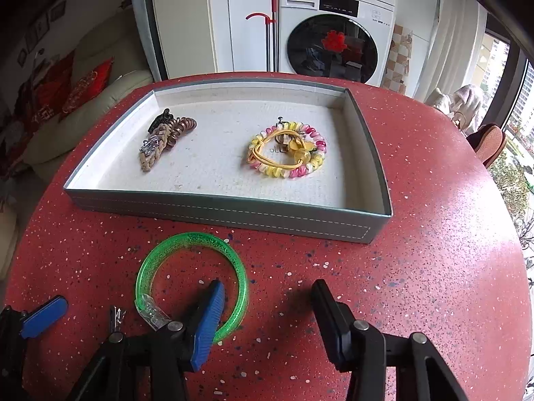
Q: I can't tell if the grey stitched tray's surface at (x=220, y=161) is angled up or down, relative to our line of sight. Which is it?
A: Up
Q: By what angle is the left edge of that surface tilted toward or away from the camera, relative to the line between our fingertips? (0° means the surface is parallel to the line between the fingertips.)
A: 1° away
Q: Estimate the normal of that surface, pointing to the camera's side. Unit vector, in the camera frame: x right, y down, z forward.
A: x=-0.02, y=-0.62, z=-0.79
